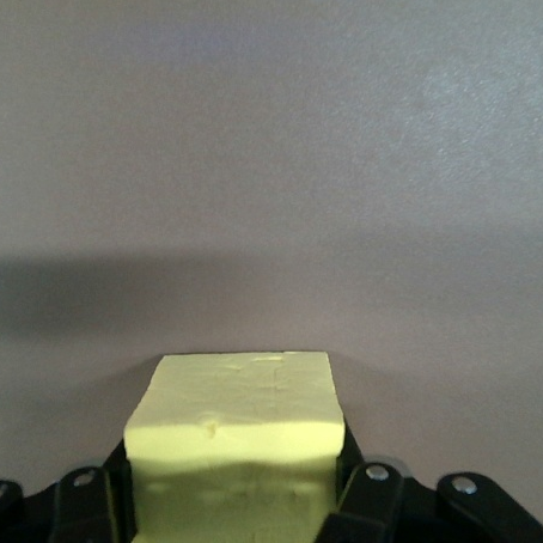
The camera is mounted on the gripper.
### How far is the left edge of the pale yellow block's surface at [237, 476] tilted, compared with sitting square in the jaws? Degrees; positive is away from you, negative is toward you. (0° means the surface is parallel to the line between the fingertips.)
0

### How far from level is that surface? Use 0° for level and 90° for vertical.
2°

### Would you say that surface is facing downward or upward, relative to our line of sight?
down

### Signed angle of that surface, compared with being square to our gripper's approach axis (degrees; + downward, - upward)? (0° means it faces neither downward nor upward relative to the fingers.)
2

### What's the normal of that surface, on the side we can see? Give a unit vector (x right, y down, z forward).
(0.01, 0.18, -0.98)

